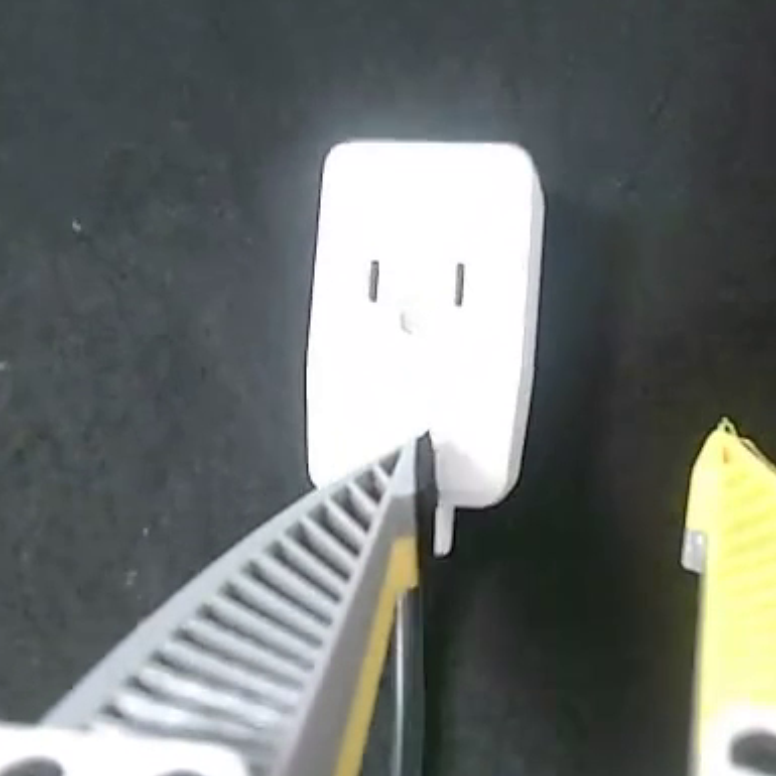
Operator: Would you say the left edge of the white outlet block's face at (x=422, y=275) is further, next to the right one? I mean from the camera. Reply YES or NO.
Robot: YES
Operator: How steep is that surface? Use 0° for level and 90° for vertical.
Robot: 1°
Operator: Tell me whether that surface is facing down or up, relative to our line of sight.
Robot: up
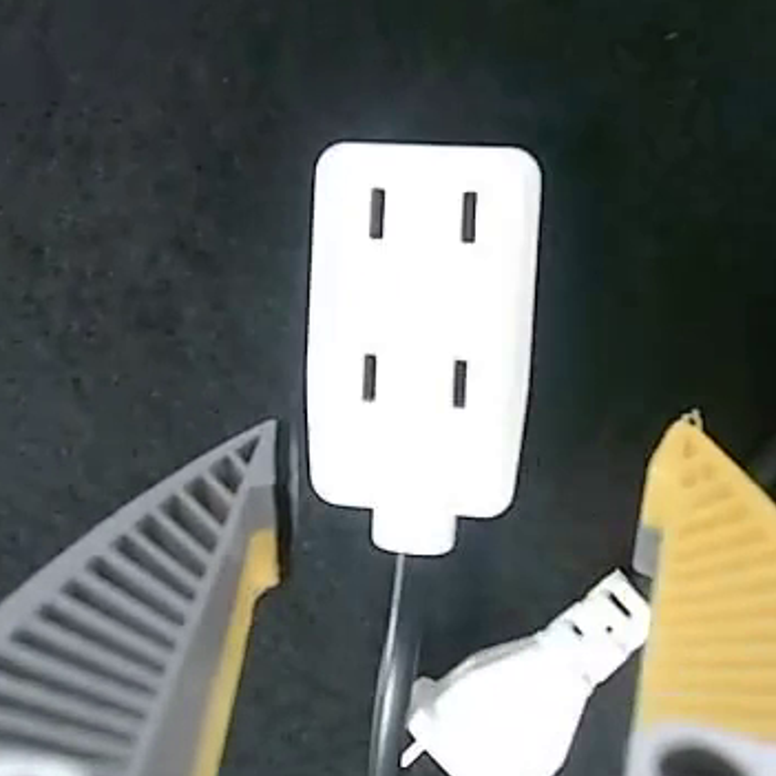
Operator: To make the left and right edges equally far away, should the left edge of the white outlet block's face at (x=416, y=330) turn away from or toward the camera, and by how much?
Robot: turn it 5° away from the camera
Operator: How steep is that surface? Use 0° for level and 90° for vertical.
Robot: 13°
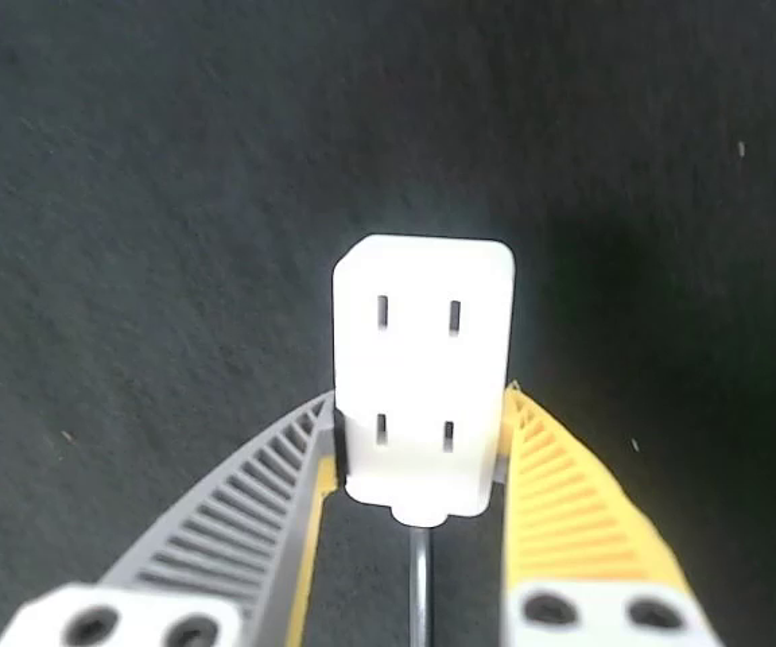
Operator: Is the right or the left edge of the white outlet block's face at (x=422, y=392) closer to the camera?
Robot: right
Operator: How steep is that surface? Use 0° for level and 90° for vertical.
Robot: 10°
